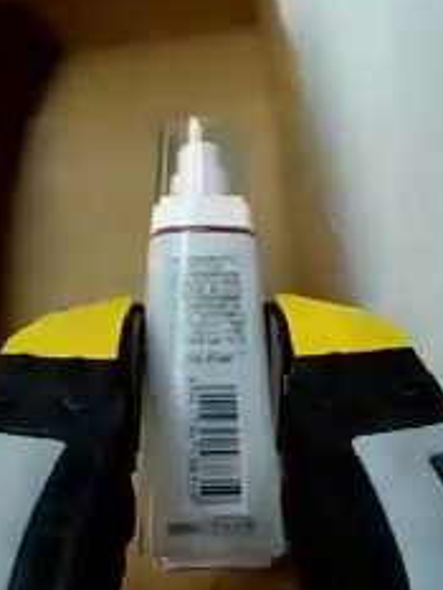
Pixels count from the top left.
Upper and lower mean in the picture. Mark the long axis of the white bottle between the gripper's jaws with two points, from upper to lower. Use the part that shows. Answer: column 195, row 120 and column 219, row 569
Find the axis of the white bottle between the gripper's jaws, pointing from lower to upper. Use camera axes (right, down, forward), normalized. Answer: x=-0.06, y=-0.88, z=0.47
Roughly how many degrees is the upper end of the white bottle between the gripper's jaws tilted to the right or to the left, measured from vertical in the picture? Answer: To the left by 3 degrees
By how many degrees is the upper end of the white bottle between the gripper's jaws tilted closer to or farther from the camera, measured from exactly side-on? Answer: Farther from the camera by 27 degrees
